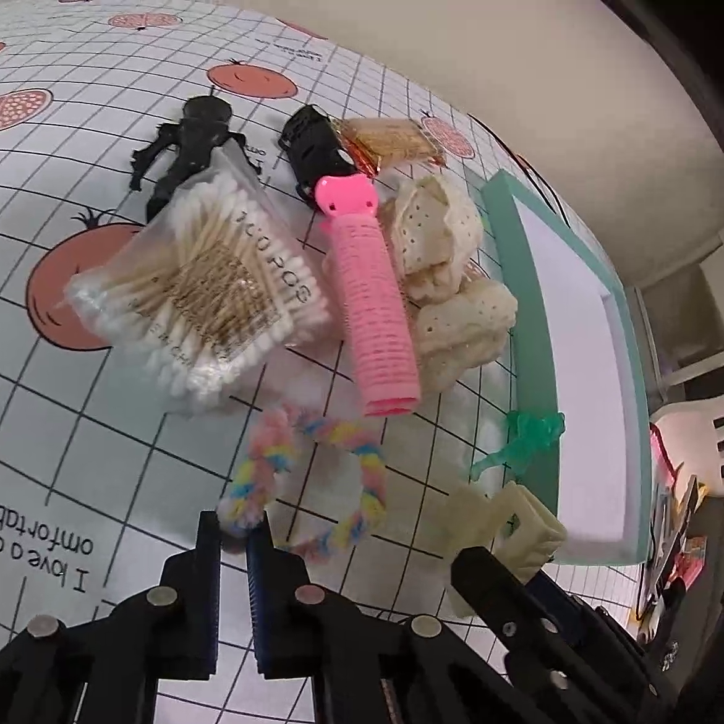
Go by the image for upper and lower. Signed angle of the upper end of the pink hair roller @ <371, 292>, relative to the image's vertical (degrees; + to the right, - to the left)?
-11

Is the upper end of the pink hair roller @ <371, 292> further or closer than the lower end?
further

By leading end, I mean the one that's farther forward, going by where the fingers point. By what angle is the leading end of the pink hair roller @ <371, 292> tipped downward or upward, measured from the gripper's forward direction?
upward by 60°

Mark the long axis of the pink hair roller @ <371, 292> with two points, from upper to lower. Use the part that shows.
<341, 172> and <390, 415>

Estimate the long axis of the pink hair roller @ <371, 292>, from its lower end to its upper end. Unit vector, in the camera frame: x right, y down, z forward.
x=-0.11, y=-0.91, z=0.39

